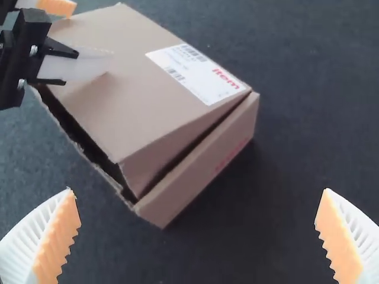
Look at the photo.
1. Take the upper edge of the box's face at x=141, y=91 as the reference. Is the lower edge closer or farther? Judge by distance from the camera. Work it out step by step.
Normal (right, down, forward): (0.11, -0.63, -0.77)
Result: closer
